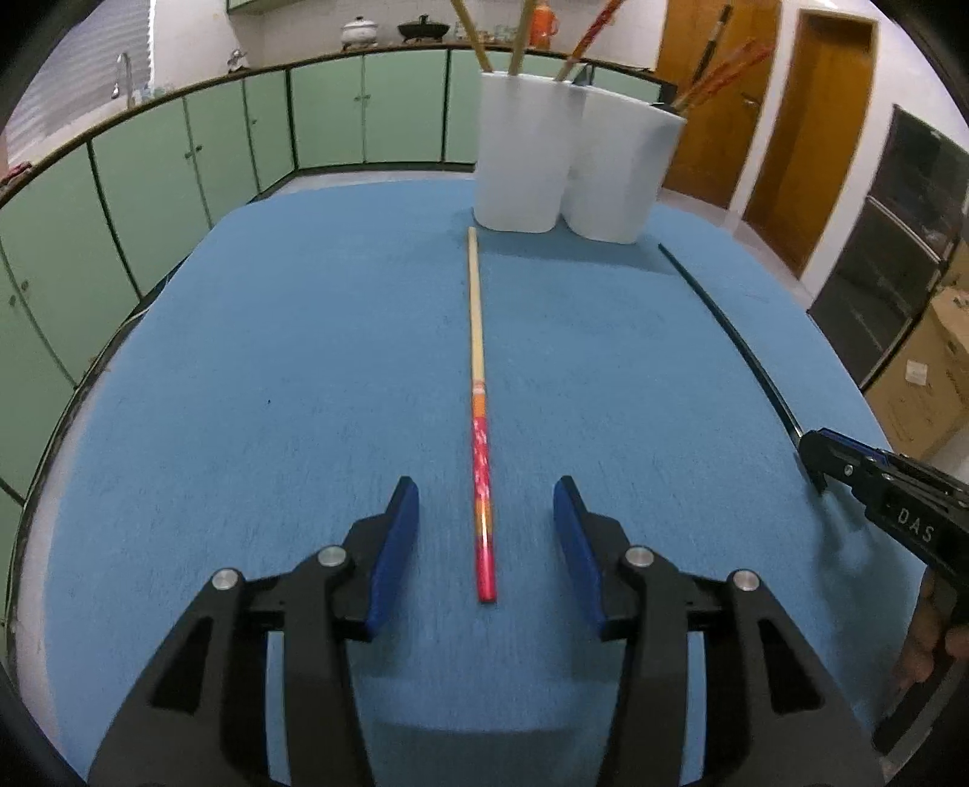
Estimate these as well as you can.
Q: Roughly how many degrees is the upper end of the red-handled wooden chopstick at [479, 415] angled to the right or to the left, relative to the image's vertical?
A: Left by 2 deg.
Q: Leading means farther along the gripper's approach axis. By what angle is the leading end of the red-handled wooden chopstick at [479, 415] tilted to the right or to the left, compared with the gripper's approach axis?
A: Left by 3 deg.
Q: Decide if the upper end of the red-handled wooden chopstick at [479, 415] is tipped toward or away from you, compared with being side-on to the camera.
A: Away.
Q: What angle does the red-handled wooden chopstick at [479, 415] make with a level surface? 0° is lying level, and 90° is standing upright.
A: 0 deg.
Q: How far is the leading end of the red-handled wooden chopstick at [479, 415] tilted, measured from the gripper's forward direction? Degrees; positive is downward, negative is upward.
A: -36
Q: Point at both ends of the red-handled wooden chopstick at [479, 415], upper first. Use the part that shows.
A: [472, 226] and [487, 603]
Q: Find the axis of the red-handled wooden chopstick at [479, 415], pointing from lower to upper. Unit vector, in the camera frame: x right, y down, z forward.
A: (-0.04, -0.77, 0.63)
